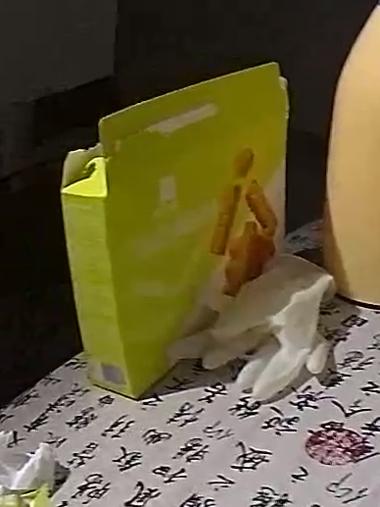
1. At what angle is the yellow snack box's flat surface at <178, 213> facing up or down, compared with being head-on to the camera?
Down by 8°
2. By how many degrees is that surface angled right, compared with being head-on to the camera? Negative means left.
49
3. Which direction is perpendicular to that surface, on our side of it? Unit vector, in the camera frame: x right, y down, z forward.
(0.76, 0.12, -0.63)
